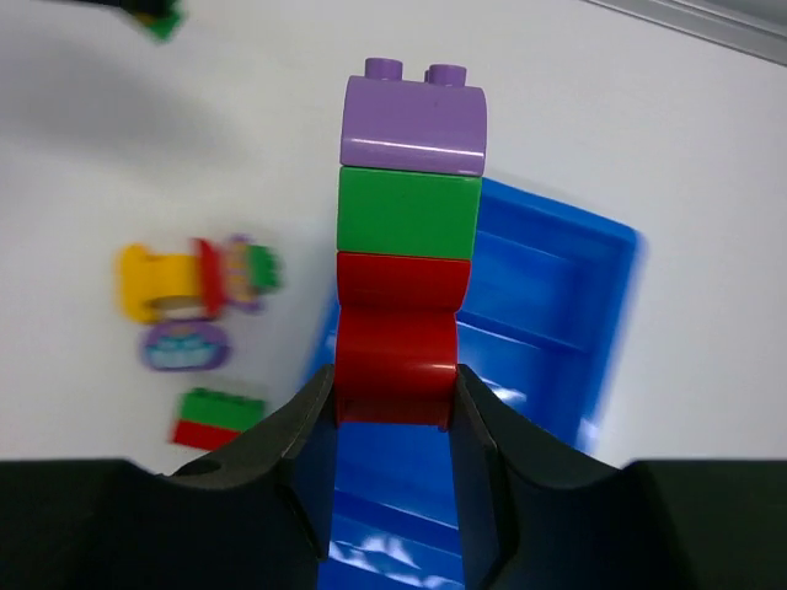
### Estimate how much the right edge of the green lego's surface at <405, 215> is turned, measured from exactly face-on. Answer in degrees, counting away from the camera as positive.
2

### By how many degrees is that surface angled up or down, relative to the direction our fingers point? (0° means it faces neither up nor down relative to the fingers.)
Up by 20°

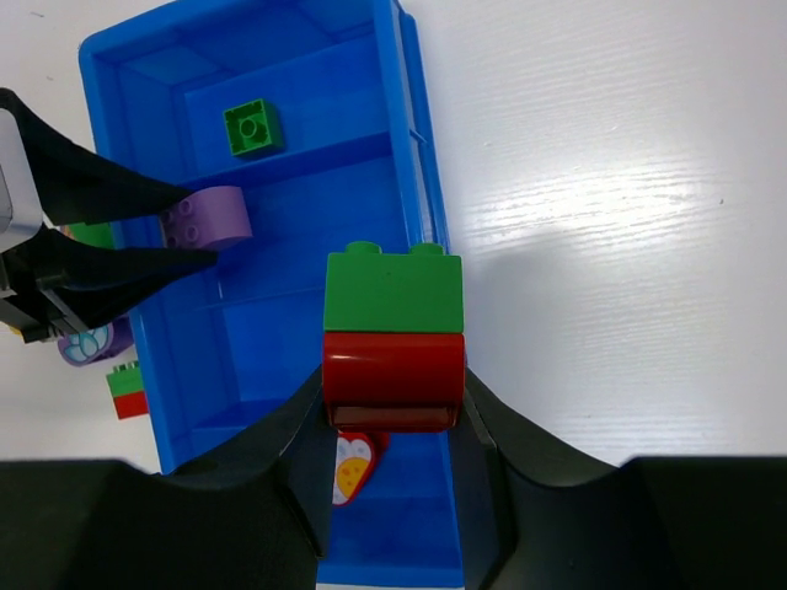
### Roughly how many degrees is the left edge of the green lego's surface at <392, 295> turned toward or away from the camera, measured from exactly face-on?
Toward by 1°

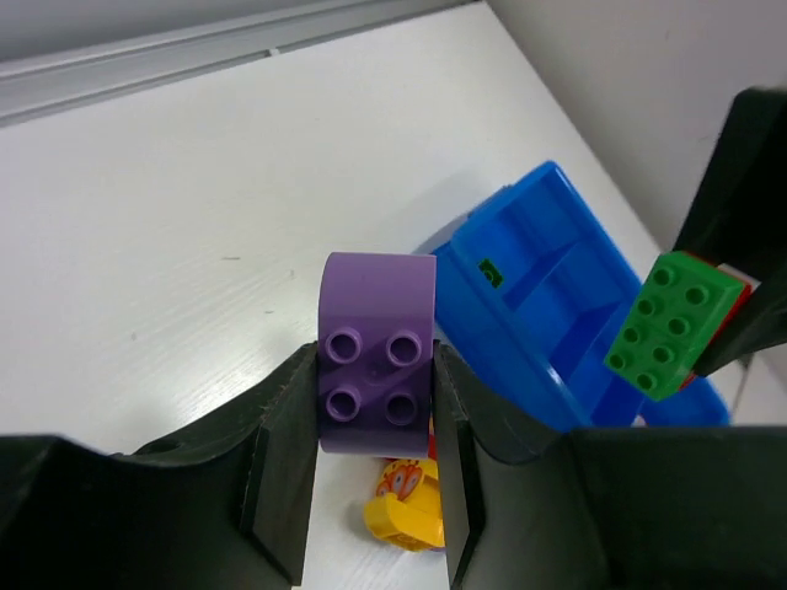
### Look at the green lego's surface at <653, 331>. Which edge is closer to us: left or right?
Right

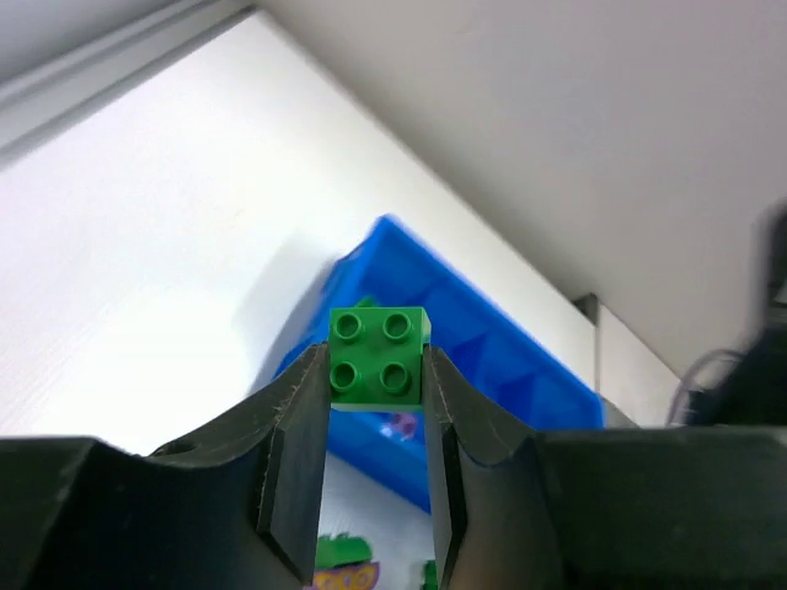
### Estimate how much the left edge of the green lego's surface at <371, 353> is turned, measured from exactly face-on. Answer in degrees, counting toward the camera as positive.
-10

